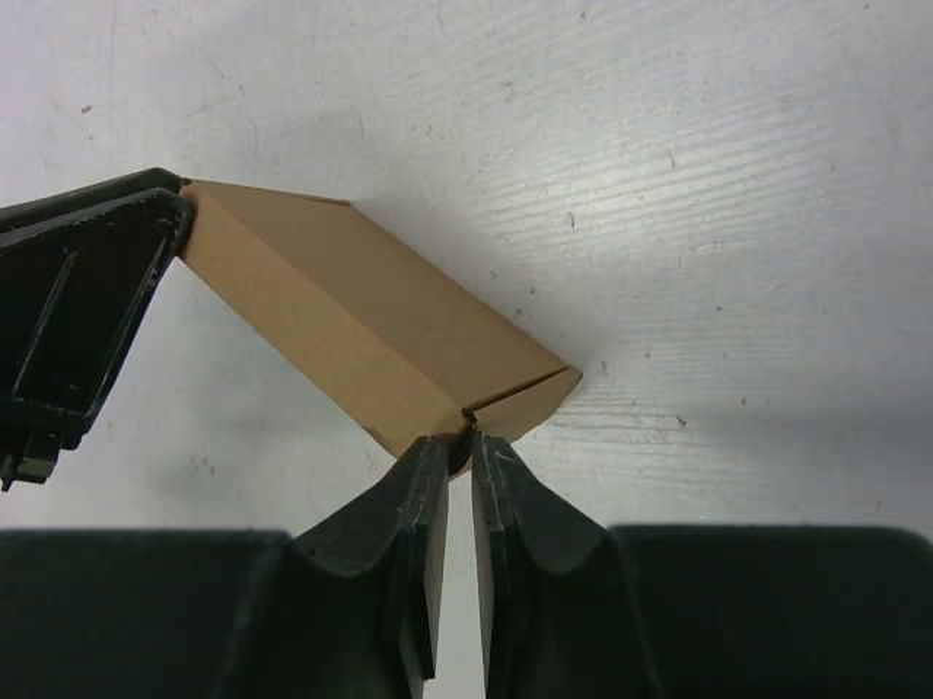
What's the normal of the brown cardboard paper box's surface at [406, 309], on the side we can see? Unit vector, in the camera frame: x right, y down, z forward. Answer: x=0.47, y=-0.81, z=-0.36
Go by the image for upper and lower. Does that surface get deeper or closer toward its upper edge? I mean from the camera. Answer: Deeper
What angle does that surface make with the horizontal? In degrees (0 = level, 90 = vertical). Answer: 86°
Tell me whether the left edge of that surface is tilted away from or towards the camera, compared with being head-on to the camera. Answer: Towards the camera
